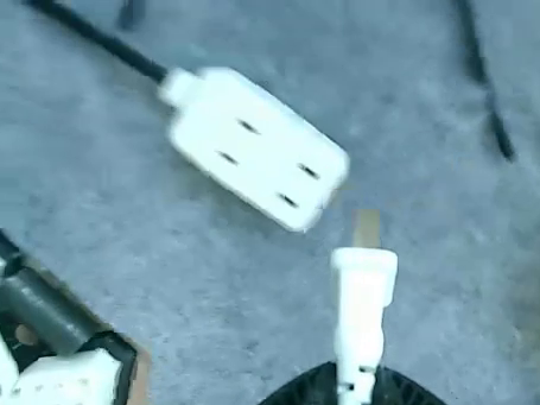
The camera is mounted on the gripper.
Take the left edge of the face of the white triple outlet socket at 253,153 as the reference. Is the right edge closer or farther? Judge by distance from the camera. Closer
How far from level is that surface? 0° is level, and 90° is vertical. 2 degrees
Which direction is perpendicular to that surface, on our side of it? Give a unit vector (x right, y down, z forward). (-0.21, 0.21, -0.95)
